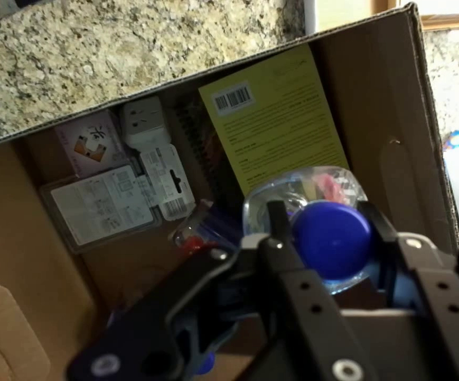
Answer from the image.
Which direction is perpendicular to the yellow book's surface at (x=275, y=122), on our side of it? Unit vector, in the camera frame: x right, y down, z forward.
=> (0.05, 0.25, -0.97)
